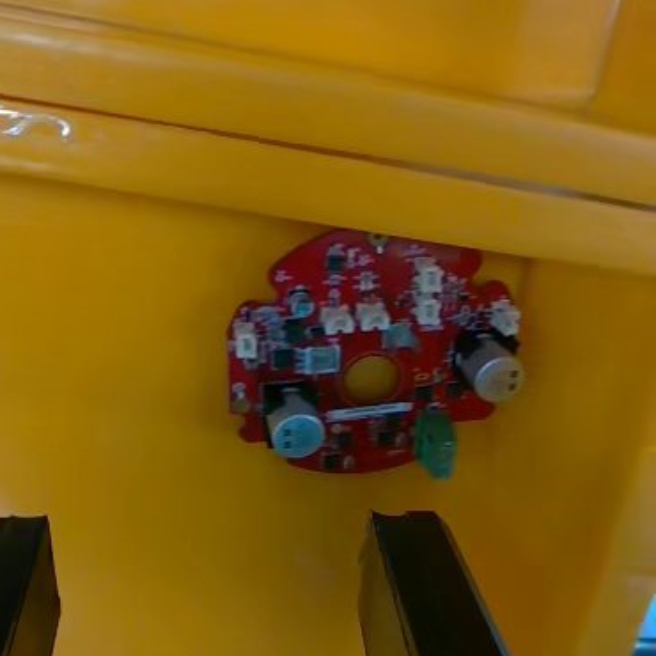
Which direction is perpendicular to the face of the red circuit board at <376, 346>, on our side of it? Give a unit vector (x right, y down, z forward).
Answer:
(0.26, 0.49, -0.84)
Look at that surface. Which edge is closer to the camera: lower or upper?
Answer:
Upper.
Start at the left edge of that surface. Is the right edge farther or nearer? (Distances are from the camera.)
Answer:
Farther.
